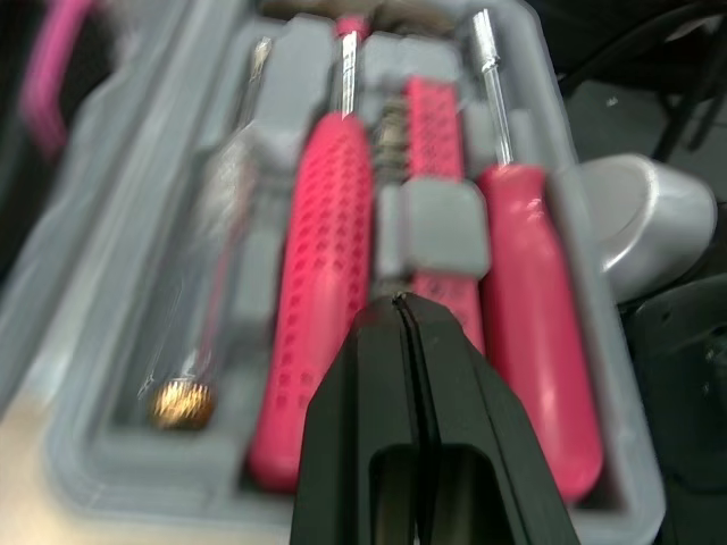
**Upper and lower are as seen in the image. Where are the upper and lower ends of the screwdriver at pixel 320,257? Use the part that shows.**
362,19 and 279,491

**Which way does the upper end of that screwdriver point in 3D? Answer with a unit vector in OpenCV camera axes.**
[0.09, -0.82, 0.56]

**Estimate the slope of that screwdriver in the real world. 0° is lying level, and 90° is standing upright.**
4°

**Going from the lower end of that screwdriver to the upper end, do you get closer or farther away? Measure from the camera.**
Farther away

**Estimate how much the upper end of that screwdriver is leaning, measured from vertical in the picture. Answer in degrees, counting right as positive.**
10

